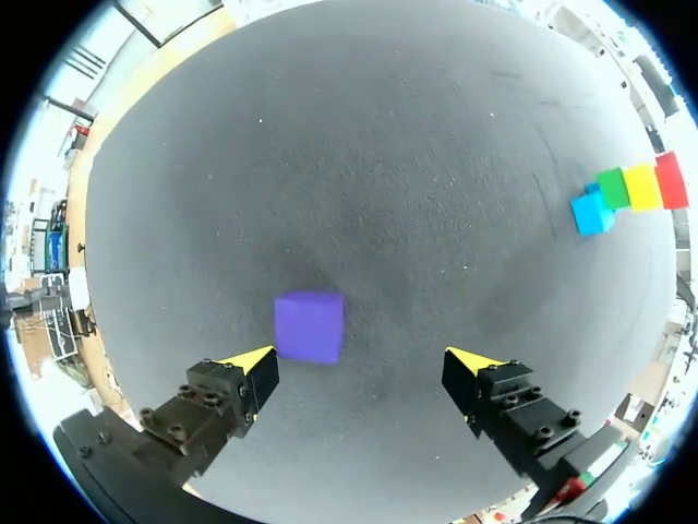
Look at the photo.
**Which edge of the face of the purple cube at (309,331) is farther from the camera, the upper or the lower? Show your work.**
Normal (right, down, forward): (-0.04, 0.07, -1.00)
Result: lower

